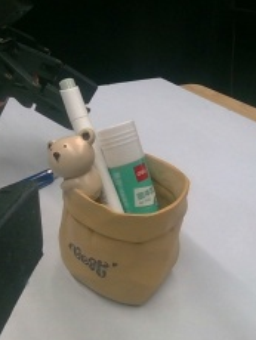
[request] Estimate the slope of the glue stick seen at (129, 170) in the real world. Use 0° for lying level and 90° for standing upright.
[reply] 60 deg
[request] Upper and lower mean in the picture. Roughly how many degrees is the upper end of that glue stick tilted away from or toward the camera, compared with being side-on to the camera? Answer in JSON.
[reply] {"direction": "toward", "degrees": 11}
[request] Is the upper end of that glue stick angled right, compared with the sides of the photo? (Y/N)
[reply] N
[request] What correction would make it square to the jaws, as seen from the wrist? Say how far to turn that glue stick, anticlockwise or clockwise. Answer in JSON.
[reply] {"turn": "clockwise", "degrees": 20}
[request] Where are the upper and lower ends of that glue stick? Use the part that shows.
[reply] (113, 126) and (144, 214)
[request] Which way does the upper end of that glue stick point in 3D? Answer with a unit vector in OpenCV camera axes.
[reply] [-0.33, -0.93, -0.18]
